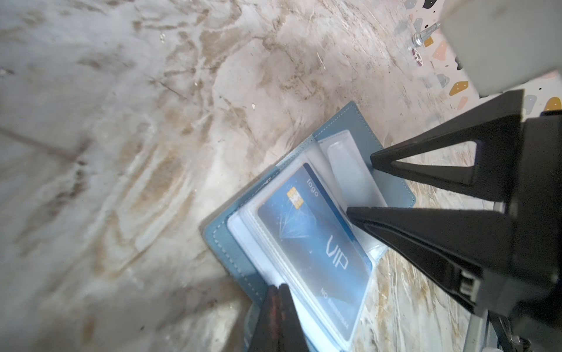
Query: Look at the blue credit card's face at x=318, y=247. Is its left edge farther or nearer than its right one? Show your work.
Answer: Normal (right, down, forward): x=0.56, y=-0.31, z=-0.77
Result: Nearer
